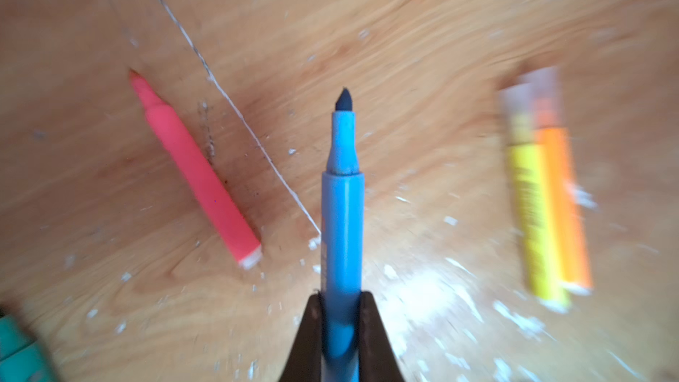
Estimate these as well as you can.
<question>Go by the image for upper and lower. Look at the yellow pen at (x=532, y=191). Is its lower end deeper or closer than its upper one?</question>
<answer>Deeper.</answer>
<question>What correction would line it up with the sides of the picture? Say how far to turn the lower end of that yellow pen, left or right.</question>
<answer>Turn it left by 10 degrees.</answer>
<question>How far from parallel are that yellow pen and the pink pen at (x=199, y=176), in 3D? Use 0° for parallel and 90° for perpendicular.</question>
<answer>24 degrees.</answer>
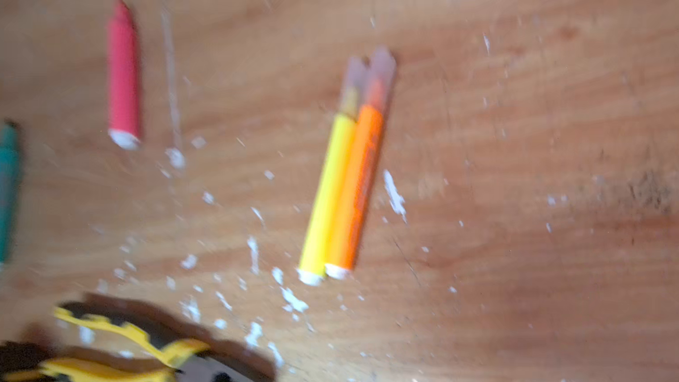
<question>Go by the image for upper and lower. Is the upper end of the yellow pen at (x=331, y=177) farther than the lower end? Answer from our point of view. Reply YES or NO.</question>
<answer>YES</answer>
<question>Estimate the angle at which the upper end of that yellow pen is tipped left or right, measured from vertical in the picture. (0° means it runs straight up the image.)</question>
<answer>Right by 13 degrees.</answer>
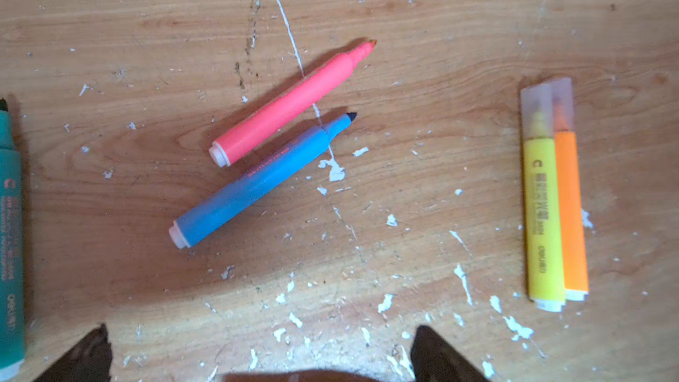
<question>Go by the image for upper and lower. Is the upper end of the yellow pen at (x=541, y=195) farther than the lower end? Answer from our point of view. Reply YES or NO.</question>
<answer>YES</answer>
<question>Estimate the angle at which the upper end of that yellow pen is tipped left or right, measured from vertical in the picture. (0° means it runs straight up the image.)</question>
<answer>Left by 3 degrees.</answer>
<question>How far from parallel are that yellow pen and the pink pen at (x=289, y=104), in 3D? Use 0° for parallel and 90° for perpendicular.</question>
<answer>46 degrees.</answer>
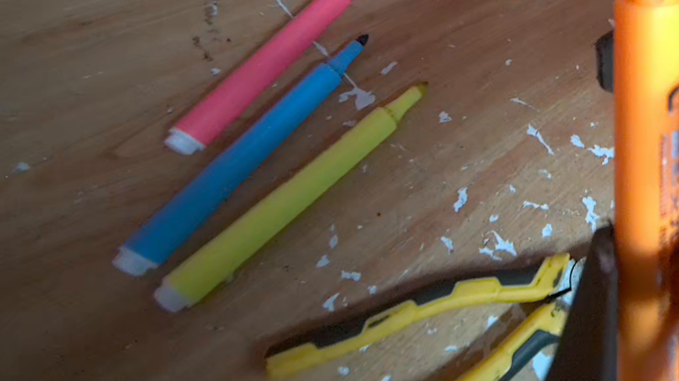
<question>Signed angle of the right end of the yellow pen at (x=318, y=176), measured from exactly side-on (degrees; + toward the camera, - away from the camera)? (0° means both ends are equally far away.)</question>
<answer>-5</answer>
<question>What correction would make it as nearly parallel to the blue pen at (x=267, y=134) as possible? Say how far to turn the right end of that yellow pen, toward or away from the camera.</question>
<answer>Turn it away from the camera by 4 degrees.</answer>
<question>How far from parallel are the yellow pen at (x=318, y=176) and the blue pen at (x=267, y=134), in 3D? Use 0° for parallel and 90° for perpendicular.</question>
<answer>11 degrees.</answer>
